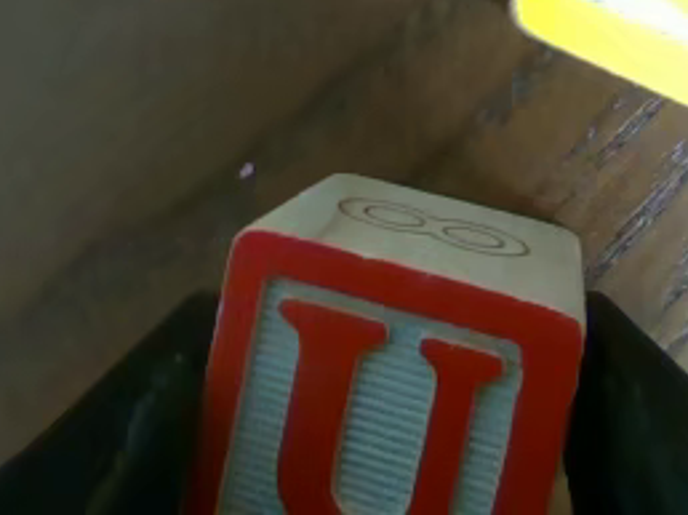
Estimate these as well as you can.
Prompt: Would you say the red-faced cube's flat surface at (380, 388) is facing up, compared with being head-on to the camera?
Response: Nope

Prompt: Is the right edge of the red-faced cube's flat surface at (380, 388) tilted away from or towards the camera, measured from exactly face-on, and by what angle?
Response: 8° towards the camera

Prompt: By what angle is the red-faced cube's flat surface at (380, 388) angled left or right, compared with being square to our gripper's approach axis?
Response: 8° left

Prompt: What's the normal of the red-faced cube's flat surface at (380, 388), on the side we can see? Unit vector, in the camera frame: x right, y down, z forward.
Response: x=-0.17, y=0.23, z=-0.96

